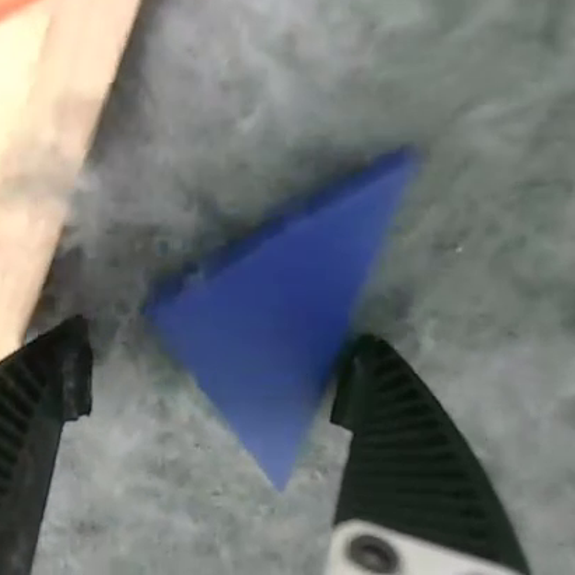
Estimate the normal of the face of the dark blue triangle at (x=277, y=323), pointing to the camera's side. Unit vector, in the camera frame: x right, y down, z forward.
(0.18, 0.51, -0.84)
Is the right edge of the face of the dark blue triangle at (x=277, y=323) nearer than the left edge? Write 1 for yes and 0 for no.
0
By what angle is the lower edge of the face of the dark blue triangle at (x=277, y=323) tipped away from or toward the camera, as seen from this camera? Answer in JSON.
{"direction": "away", "degrees": 35}
